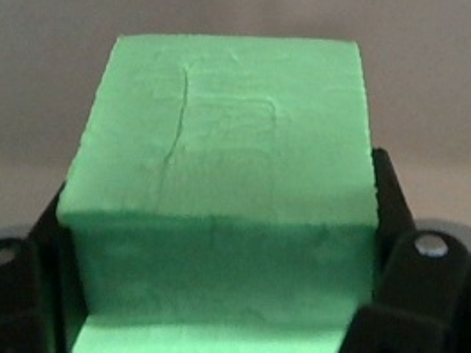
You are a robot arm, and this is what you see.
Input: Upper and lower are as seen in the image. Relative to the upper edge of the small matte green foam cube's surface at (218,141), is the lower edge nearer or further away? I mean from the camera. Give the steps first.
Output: Normal (right, down, forward): [0.01, -0.70, -0.71]
Result: nearer
